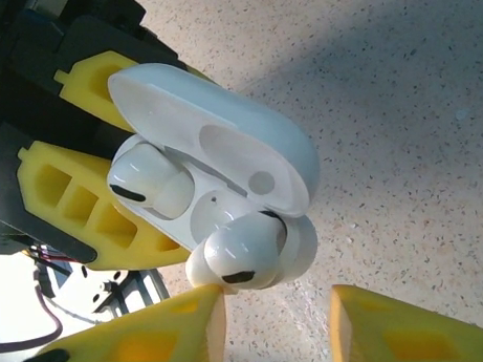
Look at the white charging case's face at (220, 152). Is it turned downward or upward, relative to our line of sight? downward
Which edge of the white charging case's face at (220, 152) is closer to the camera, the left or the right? the right edge
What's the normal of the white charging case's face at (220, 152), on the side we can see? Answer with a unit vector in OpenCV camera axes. (-0.59, 0.58, -0.56)
